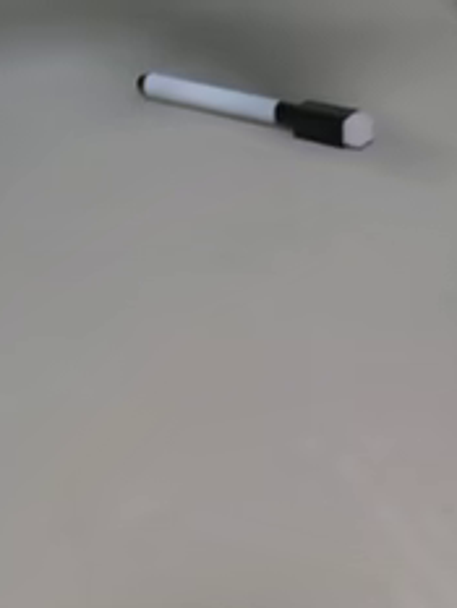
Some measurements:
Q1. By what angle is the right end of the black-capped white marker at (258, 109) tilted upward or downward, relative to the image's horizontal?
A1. 12° down

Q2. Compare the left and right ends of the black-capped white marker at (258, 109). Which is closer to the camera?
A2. right

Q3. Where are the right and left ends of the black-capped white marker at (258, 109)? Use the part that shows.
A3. (373, 134) and (139, 83)

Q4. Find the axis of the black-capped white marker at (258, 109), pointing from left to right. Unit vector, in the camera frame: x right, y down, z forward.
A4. x=0.76, y=0.23, z=-0.60

